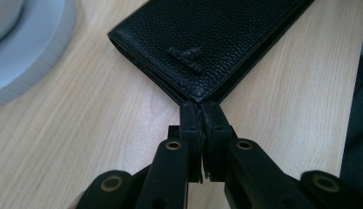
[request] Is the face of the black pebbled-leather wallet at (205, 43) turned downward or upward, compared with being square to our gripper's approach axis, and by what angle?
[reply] upward by 37°
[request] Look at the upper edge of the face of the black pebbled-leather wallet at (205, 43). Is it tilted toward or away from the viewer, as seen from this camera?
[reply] away from the viewer
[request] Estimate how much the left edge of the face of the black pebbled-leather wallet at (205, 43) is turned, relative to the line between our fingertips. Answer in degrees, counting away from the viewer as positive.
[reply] 2
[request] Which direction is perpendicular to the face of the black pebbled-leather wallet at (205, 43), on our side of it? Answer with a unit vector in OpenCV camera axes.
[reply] x=-0.03, y=-0.31, z=-0.95
